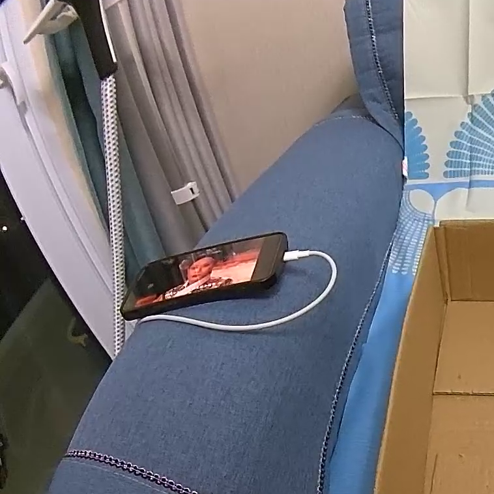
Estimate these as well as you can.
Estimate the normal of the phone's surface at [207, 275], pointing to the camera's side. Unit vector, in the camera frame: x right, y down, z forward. (-0.30, -0.82, -0.48)
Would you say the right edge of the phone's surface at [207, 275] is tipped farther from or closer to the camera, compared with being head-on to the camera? Closer to the camera
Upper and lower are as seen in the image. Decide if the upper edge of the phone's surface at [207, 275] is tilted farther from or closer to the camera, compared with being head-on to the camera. Farther from the camera
